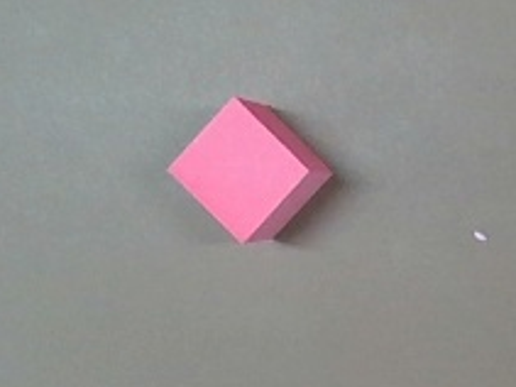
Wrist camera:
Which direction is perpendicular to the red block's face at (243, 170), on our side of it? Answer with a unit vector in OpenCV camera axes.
[-0.30, -0.01, -0.95]
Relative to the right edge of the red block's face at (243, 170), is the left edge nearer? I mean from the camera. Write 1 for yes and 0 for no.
0
